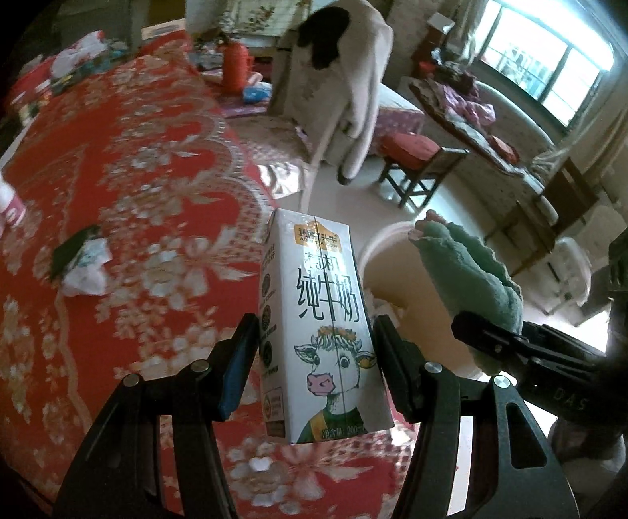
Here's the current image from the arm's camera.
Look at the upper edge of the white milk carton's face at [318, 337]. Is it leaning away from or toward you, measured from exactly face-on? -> away
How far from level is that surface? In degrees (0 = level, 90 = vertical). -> 9 degrees
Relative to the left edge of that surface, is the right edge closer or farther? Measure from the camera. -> farther
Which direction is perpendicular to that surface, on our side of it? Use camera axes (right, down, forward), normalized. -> [0.32, -0.55, -0.77]
